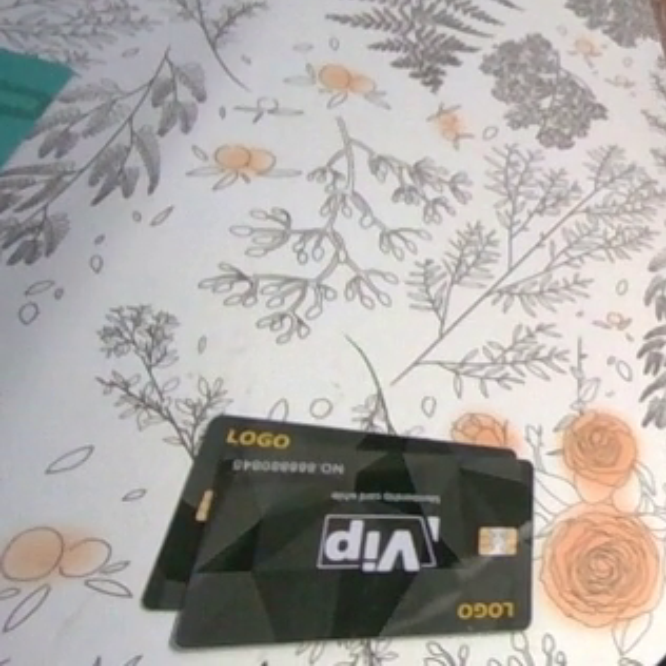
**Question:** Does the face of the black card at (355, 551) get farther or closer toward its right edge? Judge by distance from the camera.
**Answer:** farther

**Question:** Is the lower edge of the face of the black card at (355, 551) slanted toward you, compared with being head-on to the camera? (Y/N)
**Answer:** Y

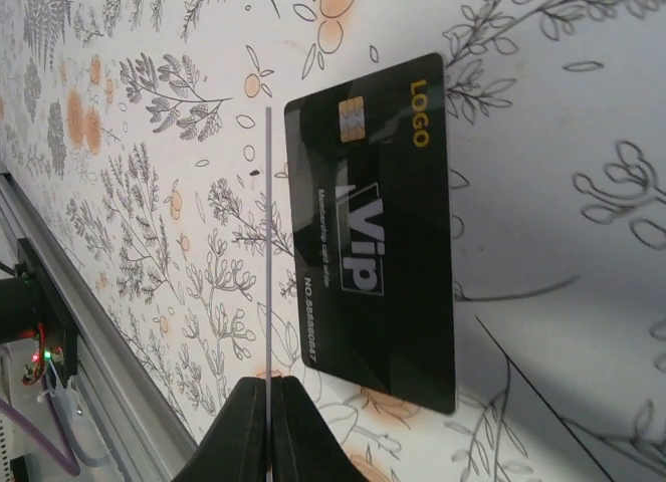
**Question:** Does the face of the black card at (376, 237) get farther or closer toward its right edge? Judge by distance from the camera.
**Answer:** closer

